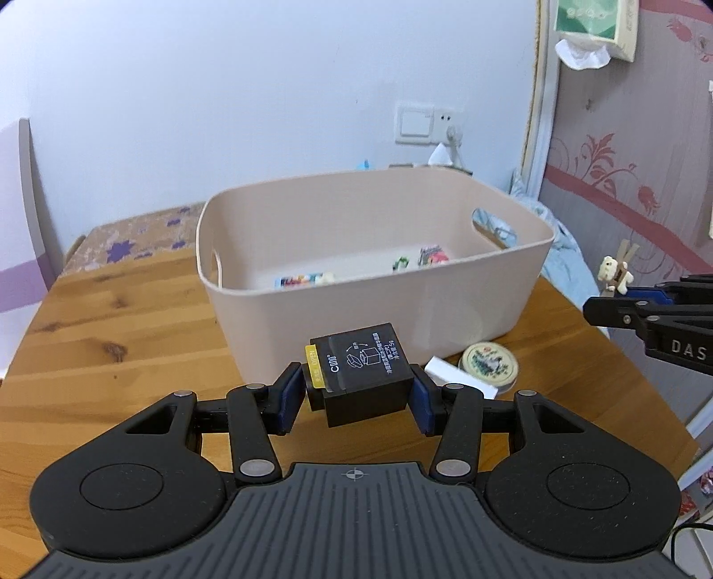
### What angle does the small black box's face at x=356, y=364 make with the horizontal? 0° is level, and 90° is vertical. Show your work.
Normal (right, down, forward): x=-0.04, y=-0.74, z=-0.67
Up: x=0.02, y=-0.80, z=-0.60
Result: 7 degrees

